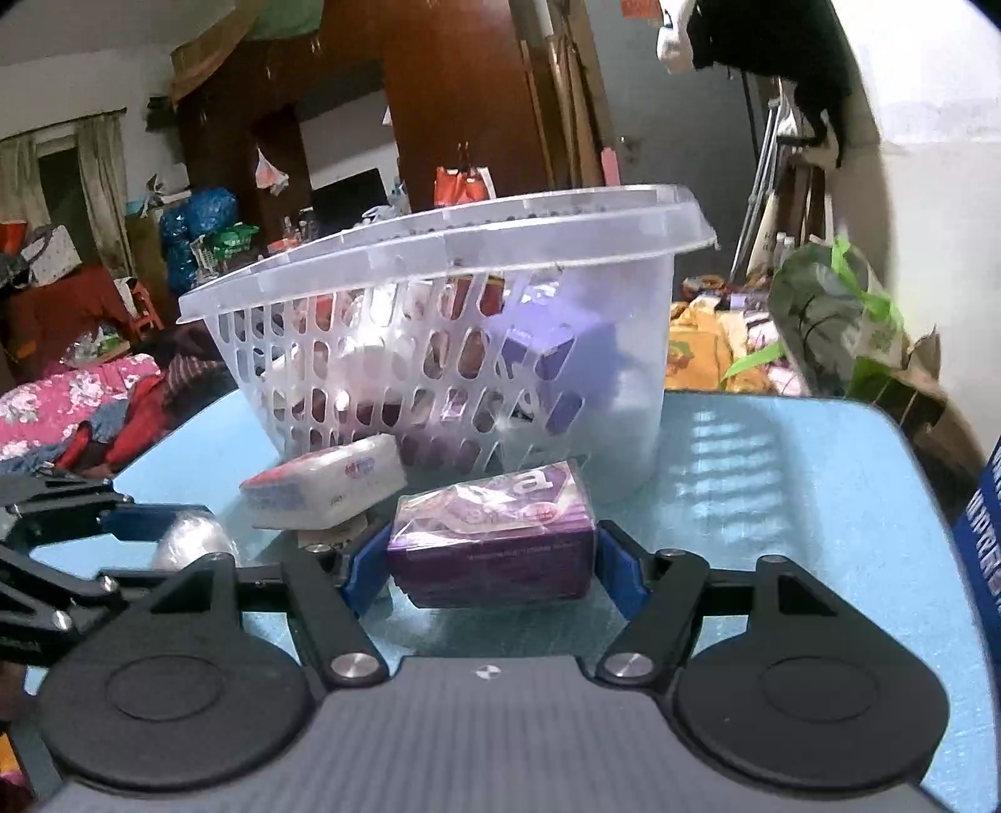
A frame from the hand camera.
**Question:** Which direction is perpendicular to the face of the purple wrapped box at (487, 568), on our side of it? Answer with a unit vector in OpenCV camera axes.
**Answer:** (0.02, 0.33, -0.94)

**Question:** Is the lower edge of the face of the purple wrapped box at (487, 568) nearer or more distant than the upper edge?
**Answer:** more distant

